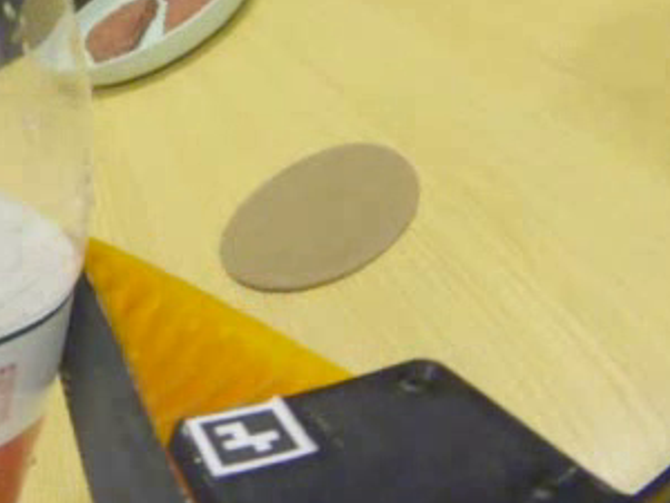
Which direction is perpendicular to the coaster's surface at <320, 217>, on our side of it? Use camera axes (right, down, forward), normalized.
x=-0.31, y=-0.66, z=-0.68
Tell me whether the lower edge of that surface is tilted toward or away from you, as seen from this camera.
Toward me.
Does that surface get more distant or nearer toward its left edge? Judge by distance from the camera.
More distant.
